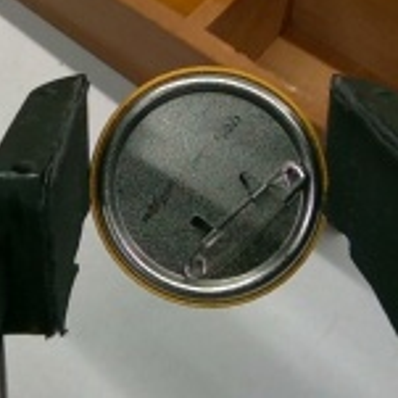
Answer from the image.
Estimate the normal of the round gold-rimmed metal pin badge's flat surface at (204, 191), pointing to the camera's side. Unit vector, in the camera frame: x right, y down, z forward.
(-0.04, -0.05, -1.00)
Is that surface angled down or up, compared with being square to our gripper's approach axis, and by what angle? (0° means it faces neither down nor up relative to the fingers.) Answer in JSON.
{"direction": "up", "degrees": 33}
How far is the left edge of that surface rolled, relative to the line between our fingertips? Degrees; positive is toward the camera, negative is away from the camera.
-7
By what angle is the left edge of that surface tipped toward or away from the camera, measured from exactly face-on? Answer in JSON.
{"direction": "away", "degrees": 2}
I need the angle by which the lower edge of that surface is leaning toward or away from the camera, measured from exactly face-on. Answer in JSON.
{"direction": "toward", "degrees": 4}
